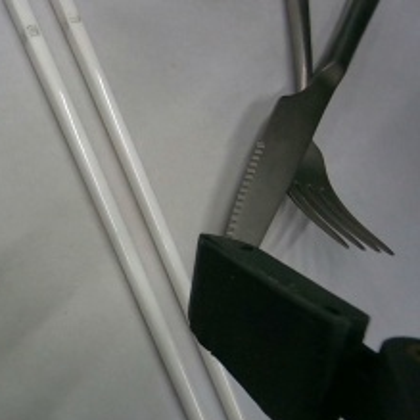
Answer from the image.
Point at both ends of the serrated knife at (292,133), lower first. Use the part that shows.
(233,238) and (369,0)
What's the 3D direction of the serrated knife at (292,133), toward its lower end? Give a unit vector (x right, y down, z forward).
(-0.39, 0.71, -0.59)
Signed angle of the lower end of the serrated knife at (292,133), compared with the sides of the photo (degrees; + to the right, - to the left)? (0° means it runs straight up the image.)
-30
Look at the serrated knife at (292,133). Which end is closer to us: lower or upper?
Lower
